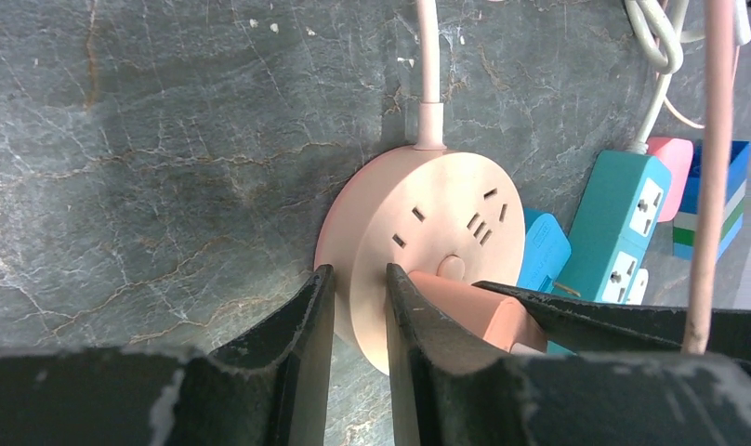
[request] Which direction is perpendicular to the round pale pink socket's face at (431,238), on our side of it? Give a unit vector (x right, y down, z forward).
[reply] x=0.58, y=0.23, z=-0.79
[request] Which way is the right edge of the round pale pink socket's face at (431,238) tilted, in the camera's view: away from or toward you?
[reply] Away from me.
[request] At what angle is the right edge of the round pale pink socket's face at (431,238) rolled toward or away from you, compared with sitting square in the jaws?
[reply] 33° away from me.
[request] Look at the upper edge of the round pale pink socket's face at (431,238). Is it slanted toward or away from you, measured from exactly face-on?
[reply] Toward me.
